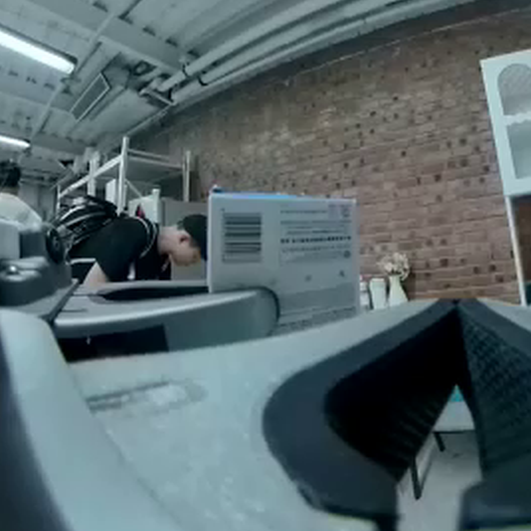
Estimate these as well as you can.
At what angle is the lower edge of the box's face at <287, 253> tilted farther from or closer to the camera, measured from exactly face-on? 12 degrees farther from the camera.
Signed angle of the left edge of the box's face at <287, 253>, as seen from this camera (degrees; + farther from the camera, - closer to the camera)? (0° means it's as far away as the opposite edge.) -15
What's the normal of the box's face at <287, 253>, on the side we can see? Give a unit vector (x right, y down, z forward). [0.20, 0.23, -0.95]
